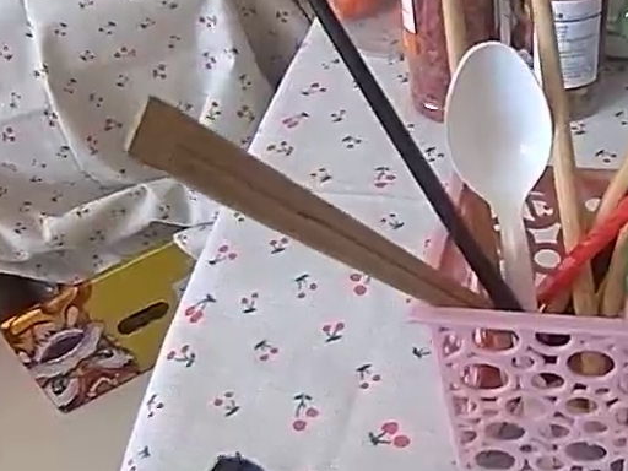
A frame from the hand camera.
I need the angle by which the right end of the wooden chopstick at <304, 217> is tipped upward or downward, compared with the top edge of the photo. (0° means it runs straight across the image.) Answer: Down by 29 degrees
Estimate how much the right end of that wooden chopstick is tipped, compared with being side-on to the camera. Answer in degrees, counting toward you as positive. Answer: -51
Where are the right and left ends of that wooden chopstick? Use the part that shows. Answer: <478, 312> and <134, 119>
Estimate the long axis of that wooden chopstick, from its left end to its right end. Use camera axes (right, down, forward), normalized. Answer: x=0.60, y=0.31, z=0.74
